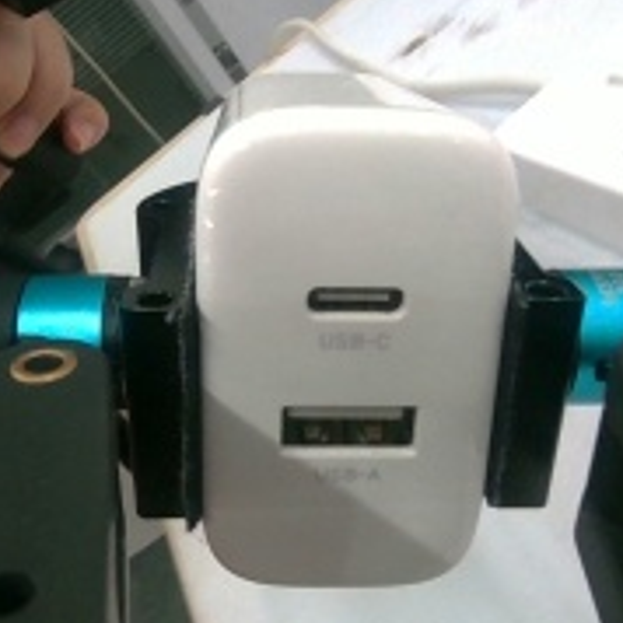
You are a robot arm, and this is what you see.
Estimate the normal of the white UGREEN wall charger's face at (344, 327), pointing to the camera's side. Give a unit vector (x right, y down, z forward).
[0.12, 0.42, -0.90]

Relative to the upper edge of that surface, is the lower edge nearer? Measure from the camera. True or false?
false

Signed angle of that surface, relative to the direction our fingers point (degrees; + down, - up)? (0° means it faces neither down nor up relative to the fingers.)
4

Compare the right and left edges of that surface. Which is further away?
right

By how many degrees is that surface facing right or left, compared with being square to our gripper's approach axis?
3 deg right

